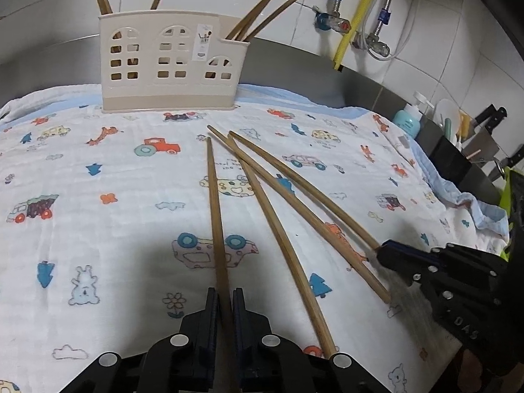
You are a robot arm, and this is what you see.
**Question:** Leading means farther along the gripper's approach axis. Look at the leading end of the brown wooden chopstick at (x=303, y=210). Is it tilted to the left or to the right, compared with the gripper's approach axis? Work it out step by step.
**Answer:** Ends: left (x=206, y=127); right (x=389, y=303)
Axis, right to left (right, down, forward): x=-0.67, y=-0.63, z=0.39
Fingers: x=-0.16, y=-0.10, z=0.98
Result: Left

